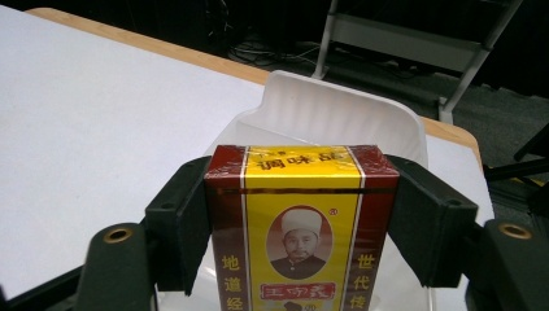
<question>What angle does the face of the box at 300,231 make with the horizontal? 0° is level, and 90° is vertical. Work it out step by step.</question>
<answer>Normal (right, down, forward): [0.02, 0.39, -0.92]
Up: [0.11, -0.70, -0.71]
Result: 68°.</answer>
